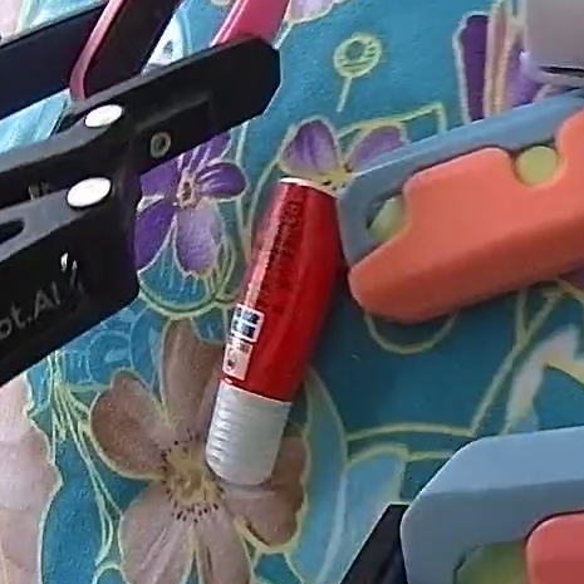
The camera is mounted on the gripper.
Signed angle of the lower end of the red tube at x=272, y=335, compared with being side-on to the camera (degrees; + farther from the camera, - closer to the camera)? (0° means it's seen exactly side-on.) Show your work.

Ends: lower x=232, y=486; upper x=322, y=186
Axis, upper to lower (right, down, forward): [-0.31, 0.95, 0.05]
Result: 6

